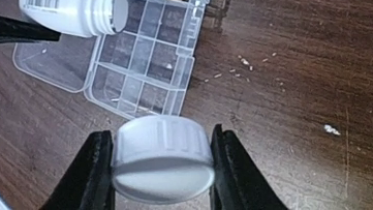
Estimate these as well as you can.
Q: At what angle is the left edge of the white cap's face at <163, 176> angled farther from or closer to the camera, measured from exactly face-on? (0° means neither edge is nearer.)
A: Closer to the camera by 5 degrees
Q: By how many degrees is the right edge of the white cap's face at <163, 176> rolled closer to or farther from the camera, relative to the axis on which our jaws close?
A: Farther from the camera by 2 degrees
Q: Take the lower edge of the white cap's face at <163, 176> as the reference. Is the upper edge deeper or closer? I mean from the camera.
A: Closer
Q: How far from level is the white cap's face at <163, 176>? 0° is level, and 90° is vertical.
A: 54 degrees
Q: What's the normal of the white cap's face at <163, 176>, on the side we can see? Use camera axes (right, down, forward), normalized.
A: [0.10, 0.70, -0.71]
